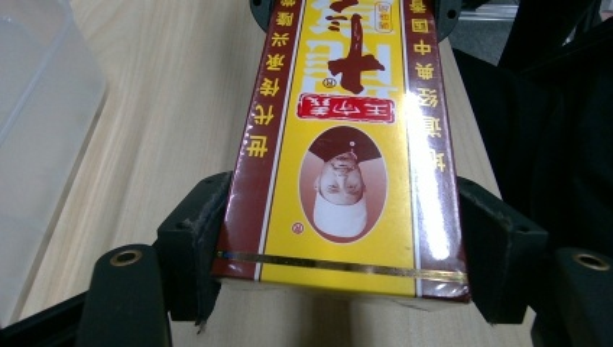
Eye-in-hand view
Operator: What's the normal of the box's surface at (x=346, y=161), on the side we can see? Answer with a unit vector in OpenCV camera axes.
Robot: [-0.03, -0.43, -0.90]
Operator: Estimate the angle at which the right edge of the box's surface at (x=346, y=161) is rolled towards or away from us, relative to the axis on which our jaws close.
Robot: 2° towards
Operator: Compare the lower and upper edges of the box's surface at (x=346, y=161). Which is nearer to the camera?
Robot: Lower
